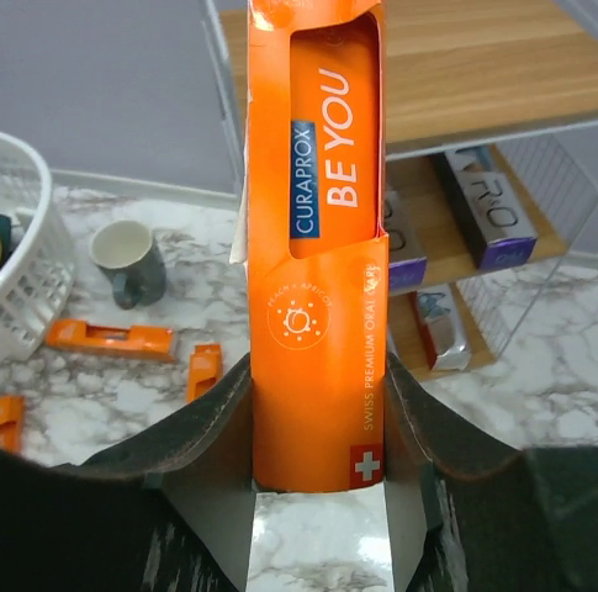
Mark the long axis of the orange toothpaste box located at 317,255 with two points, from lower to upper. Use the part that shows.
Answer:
328,491 and 305,0
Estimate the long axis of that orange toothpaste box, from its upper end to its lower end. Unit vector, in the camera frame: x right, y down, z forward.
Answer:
(0.04, 1.00, -0.07)
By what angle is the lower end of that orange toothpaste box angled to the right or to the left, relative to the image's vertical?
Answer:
3° right
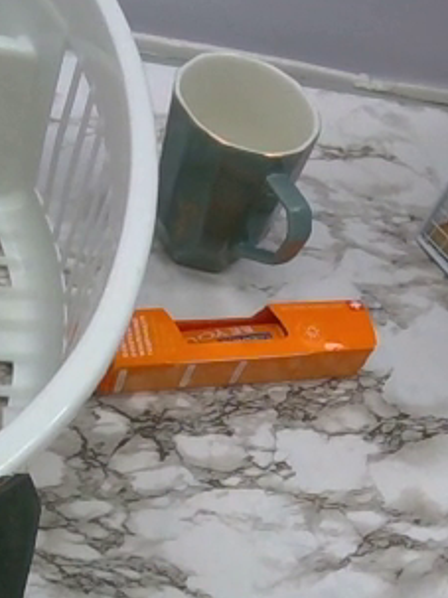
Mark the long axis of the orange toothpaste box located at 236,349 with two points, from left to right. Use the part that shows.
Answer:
96,360 and 375,338
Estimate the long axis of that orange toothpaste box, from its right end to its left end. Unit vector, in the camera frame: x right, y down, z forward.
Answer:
(-0.94, 0.05, -0.33)
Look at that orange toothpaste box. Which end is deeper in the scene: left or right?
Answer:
Right
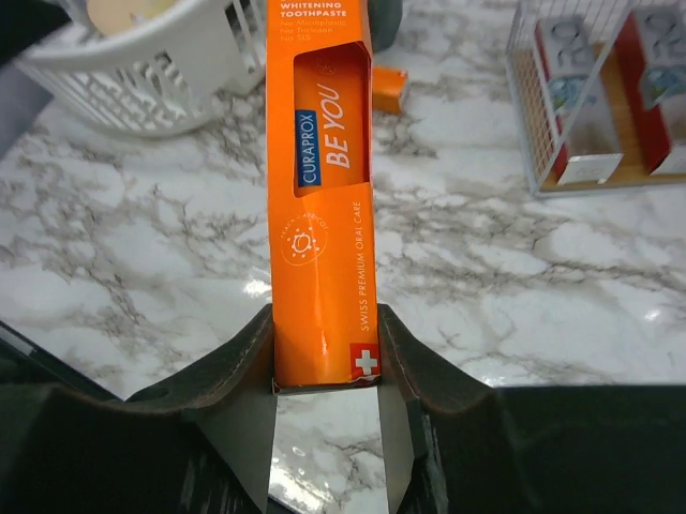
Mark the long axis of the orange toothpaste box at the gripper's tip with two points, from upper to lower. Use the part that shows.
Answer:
310,0 and 331,388
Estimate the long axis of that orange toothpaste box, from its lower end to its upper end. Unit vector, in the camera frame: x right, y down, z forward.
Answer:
(-0.07, -0.95, 0.31)
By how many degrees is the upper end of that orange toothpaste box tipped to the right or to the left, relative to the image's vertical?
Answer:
3° left
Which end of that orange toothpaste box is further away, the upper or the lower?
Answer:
Upper
